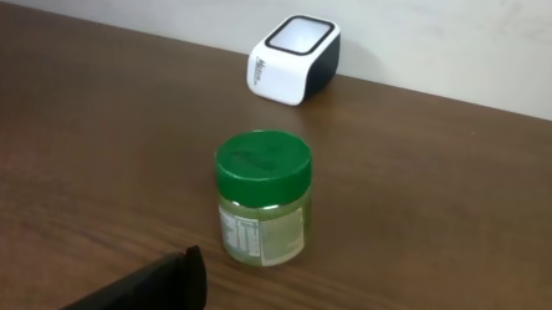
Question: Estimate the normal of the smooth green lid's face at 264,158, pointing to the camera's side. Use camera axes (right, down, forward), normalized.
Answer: (-0.02, -0.81, -0.59)

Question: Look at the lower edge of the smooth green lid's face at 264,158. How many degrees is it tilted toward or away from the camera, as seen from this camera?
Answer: Toward the camera by 53 degrees.

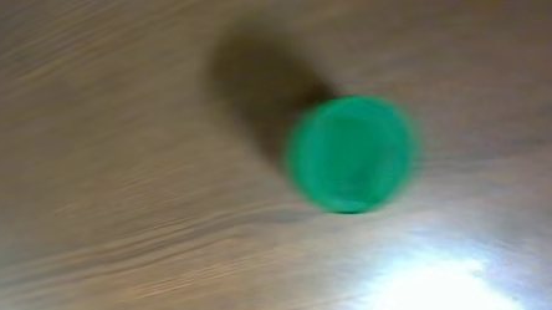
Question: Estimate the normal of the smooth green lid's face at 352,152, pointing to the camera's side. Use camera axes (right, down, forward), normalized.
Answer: (0.06, 0.17, -0.98)

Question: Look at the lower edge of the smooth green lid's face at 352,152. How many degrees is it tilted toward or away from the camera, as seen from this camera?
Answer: Away from the camera by 10 degrees.

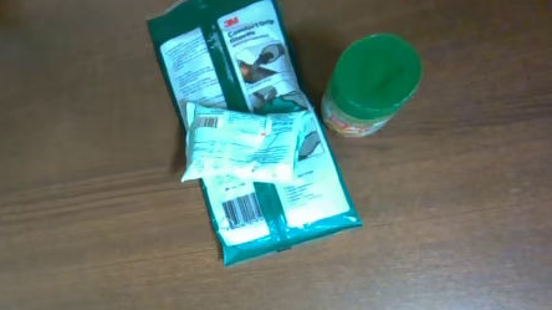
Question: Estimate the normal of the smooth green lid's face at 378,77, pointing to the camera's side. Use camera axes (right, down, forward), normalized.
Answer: (0.01, -0.18, -0.98)

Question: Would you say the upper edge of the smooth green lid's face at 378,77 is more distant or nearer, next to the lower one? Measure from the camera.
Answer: More distant.

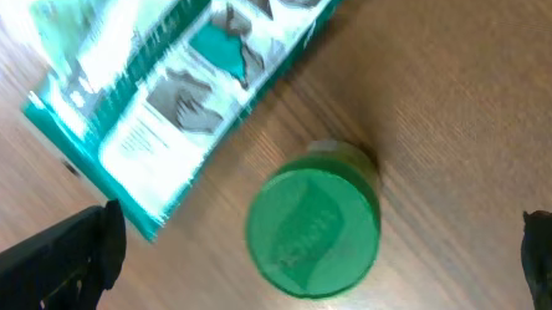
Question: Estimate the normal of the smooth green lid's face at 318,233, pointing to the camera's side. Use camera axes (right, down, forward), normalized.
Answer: (-0.27, 0.09, -0.96)

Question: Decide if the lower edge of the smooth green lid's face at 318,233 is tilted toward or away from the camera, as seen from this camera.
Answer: Away from the camera.

